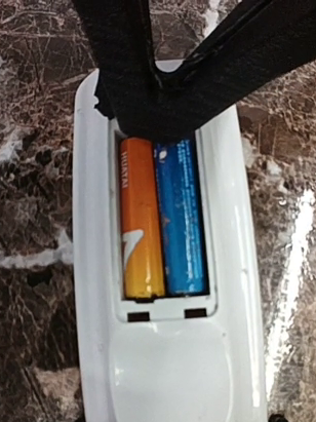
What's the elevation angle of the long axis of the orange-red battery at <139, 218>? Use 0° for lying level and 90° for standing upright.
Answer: 1°
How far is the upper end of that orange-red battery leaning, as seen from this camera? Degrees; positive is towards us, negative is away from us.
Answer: -15
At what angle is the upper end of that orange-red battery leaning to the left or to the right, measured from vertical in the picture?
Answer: 5° left
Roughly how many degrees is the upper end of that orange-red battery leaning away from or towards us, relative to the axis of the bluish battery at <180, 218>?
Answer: 1° away
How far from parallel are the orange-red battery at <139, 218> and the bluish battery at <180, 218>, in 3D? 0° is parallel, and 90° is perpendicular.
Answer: 1°
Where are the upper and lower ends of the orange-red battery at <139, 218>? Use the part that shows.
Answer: <133, 137> and <147, 298>
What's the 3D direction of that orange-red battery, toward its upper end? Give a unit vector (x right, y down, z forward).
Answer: x=-0.09, y=-0.96, z=0.26
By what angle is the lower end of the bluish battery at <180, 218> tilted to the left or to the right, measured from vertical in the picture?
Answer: 6° right
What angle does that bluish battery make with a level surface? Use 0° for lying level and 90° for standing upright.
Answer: 1°
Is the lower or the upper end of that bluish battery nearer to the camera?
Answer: Lower
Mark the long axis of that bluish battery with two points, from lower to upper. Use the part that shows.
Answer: <188, 295> and <171, 141>
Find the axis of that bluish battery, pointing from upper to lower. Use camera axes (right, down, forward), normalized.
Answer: x=0.09, y=0.96, z=-0.25
